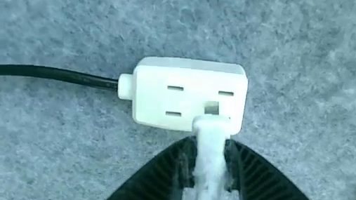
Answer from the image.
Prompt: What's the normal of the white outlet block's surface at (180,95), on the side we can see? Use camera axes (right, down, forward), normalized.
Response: (-0.15, 0.38, -0.91)

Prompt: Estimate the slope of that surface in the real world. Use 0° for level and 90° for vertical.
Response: 2 degrees.

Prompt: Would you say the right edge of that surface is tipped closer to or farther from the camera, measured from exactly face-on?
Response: Closer to the camera.

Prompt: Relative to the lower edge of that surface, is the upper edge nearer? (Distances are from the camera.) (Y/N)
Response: Y

